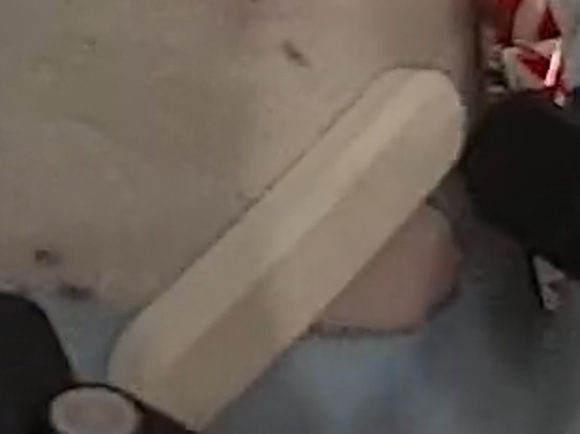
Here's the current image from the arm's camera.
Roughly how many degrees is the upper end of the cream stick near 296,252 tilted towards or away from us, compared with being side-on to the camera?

25° away.

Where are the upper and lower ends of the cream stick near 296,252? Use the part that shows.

448,75 and 131,417

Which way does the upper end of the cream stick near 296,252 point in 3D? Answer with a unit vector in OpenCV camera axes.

x=0.63, y=-0.65, z=0.42

